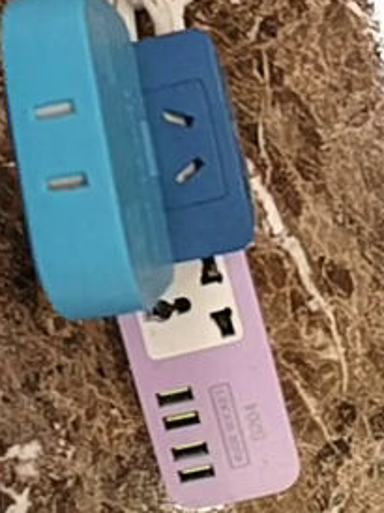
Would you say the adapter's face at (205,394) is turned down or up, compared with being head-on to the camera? Down.
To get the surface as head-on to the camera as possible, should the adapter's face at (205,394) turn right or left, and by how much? Turn it 4 degrees right.
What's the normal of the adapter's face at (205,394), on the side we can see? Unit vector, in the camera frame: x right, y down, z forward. (-0.08, 0.08, -0.99)
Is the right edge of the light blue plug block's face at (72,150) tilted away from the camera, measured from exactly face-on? No.
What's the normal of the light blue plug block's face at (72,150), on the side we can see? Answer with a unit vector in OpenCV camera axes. (-0.10, 0.10, -0.99)
